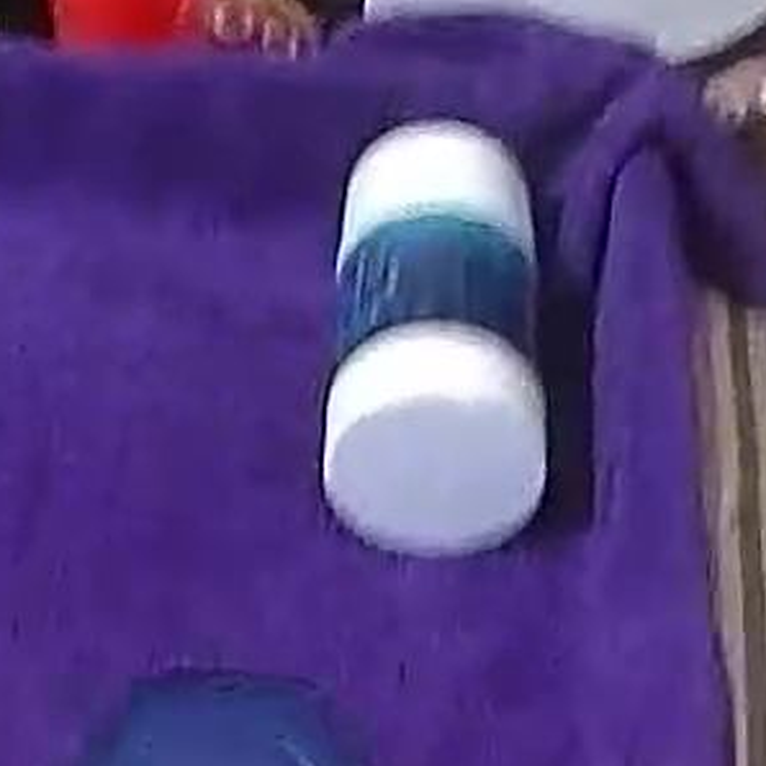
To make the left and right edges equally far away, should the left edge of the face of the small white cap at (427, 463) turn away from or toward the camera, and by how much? turn it toward the camera by 3°
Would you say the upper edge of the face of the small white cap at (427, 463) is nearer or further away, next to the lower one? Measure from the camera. nearer
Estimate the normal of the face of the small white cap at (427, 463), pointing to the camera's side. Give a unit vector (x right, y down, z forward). [-0.06, 0.62, -0.78]
